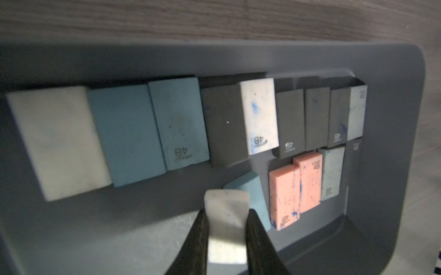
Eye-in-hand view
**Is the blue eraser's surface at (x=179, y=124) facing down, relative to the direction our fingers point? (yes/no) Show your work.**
Normal (right, down, forward): (0.33, 0.20, -0.92)
Fingers: (0.02, -0.48, 0.88)
Result: No

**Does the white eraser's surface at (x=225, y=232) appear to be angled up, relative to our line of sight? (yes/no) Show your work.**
Normal (right, down, forward): (-0.07, 0.20, -0.98)
Result: No

